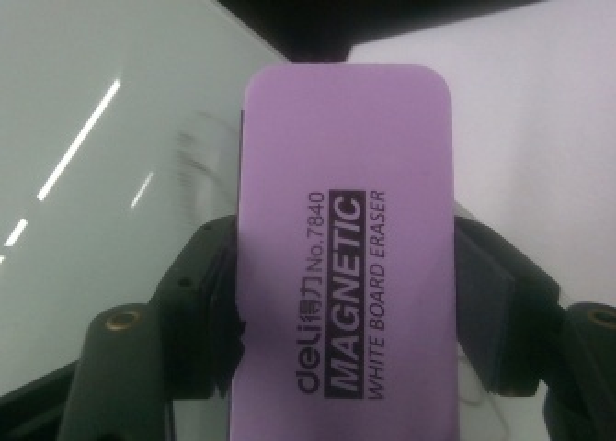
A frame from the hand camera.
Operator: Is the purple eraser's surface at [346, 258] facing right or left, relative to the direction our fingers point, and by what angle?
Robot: 2 deg left
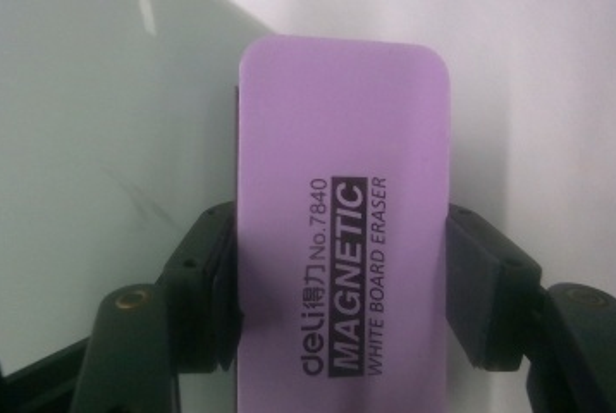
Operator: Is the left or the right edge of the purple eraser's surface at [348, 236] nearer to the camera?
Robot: left
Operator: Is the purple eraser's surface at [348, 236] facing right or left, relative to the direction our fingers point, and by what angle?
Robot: 6 deg right
